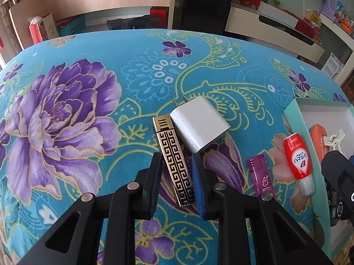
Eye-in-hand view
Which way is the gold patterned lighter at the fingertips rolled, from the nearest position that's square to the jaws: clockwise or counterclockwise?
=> counterclockwise
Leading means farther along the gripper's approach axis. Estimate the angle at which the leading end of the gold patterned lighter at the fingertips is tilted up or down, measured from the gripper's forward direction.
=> 52 deg up
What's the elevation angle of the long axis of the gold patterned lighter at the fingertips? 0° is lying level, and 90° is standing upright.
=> 8 deg
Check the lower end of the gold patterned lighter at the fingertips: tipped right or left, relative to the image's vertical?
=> right
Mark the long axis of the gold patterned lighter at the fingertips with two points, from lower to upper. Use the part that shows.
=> (189, 204) and (160, 115)
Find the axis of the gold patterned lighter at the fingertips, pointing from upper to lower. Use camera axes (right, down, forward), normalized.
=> x=0.31, y=0.91, z=-0.27
